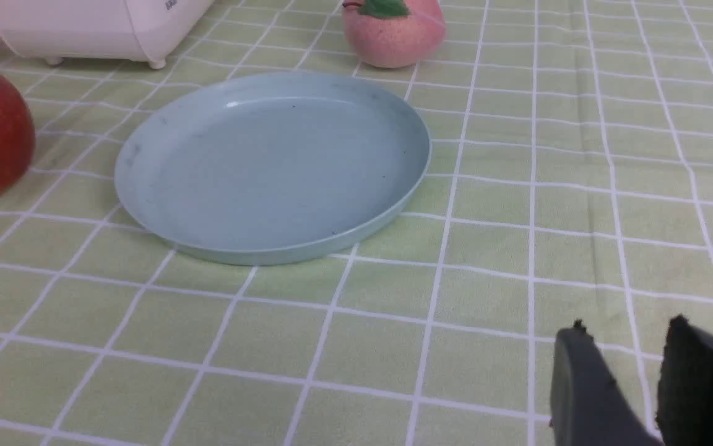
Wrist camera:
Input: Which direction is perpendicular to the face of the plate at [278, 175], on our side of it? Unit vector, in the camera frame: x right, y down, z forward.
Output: [-0.07, -0.73, -0.68]
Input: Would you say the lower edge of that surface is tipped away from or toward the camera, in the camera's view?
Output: Toward the camera
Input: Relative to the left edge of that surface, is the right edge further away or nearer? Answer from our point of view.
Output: Nearer
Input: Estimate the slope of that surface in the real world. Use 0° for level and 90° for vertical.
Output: 1 degree
